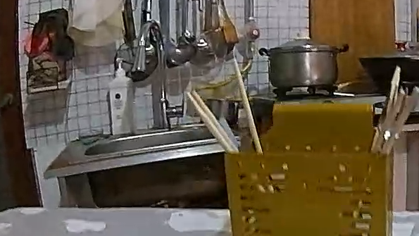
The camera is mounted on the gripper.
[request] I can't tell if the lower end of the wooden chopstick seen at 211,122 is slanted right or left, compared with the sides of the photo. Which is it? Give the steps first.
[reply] Ends: lower 234,154; upper 188,90
Result: Right
